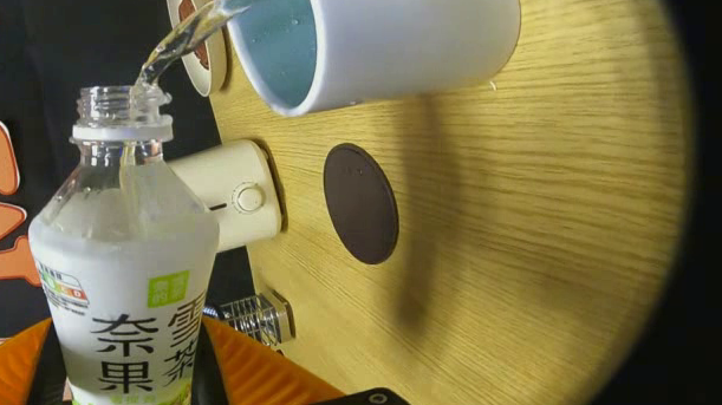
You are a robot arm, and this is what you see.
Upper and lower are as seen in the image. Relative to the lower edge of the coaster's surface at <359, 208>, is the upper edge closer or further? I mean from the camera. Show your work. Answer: Normal (right, down, forward): (-0.82, 0.27, -0.50)
Result: closer
